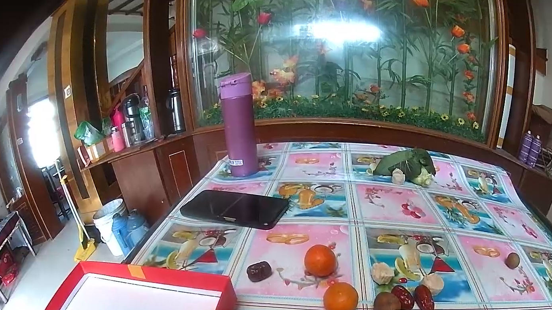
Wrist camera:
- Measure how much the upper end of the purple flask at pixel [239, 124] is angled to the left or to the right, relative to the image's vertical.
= 6 degrees left.
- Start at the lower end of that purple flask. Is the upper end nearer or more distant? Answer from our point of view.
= Nearer.
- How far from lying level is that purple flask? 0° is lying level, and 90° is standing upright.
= 89 degrees.
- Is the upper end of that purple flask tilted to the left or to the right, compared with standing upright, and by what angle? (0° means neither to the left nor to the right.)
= 0 degrees.
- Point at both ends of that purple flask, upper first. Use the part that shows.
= [234, 73] and [246, 176]
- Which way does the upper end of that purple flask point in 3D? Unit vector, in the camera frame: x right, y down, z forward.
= (-0.08, -0.95, -0.29)
